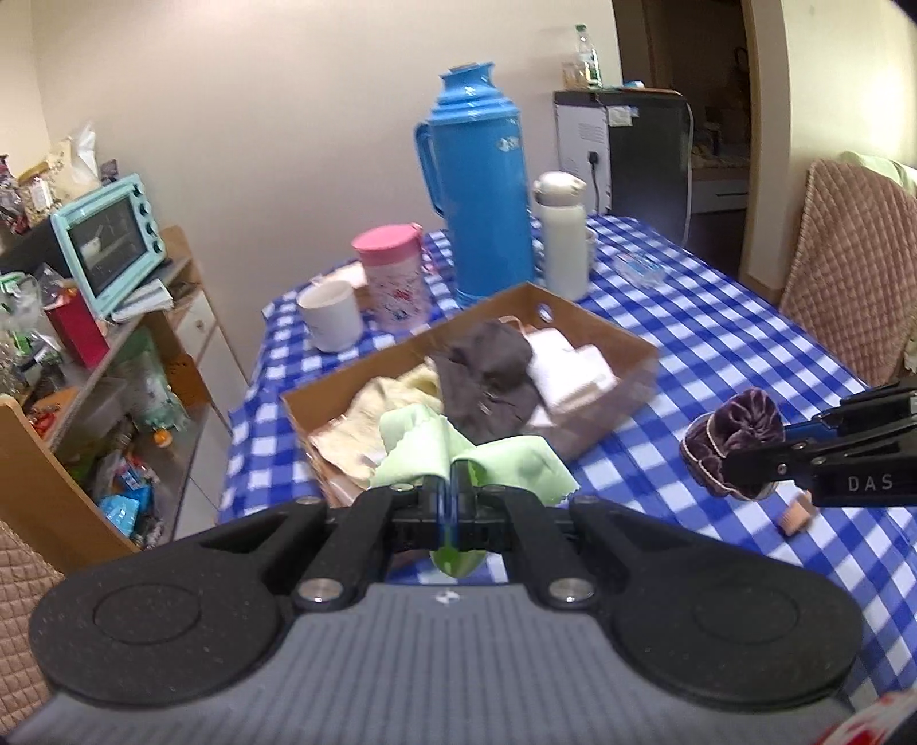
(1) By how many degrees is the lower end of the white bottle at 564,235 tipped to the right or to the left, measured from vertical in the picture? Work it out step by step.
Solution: Ends: lower 572,300; upper 554,171
Result: 8 deg to the right
